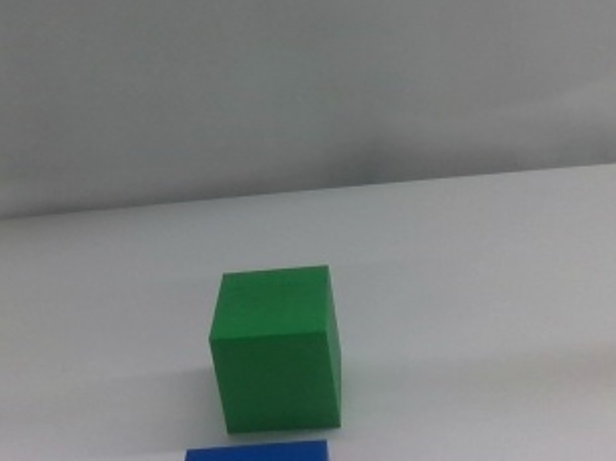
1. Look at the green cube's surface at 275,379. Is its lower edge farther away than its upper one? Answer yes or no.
Yes
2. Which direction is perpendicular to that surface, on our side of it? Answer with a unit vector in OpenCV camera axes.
[0.02, 0.57, -0.82]
